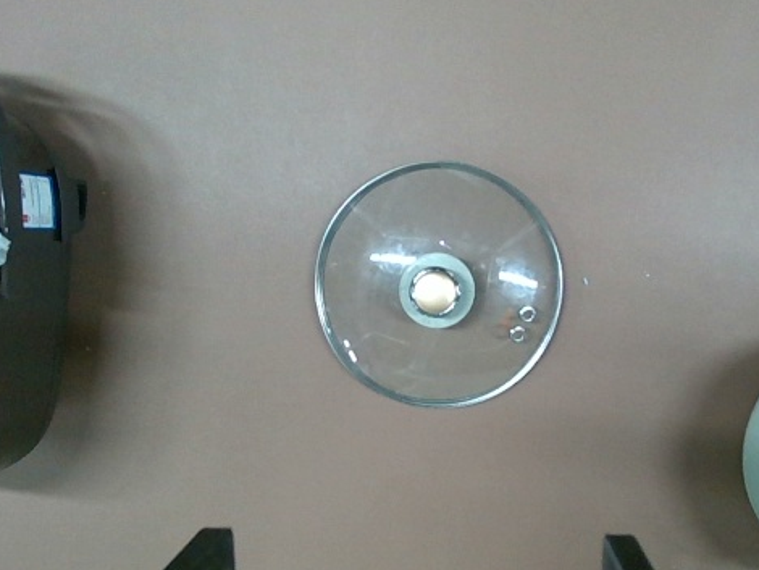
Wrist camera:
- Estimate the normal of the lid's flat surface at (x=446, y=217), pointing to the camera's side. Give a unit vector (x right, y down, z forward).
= [-0.16, 0.07, -0.98]
